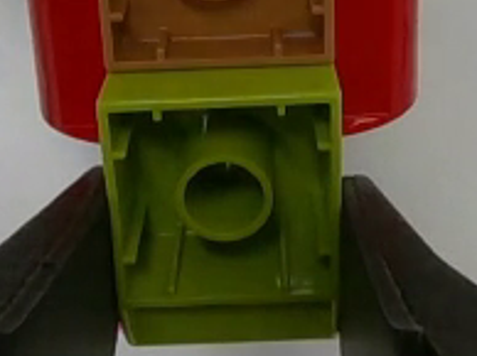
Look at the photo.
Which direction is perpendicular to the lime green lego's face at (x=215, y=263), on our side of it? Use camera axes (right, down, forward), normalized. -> [-0.03, 0.40, -0.91]
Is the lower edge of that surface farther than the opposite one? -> yes
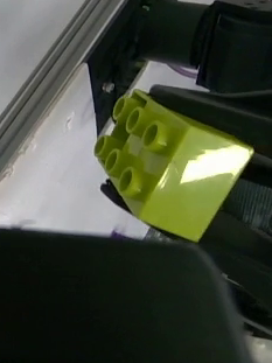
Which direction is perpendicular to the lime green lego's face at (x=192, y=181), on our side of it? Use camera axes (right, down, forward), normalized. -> [0.25, 0.44, -0.86]
